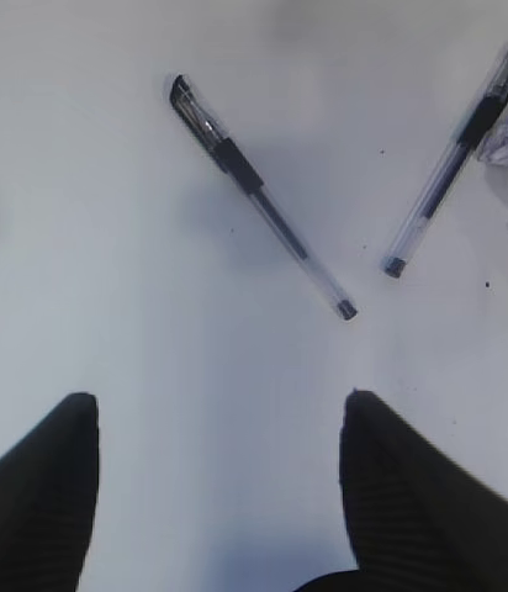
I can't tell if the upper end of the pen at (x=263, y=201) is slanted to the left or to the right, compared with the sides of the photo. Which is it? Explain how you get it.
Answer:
Ends: upper (x=171, y=82); lower (x=352, y=317)
Result: left
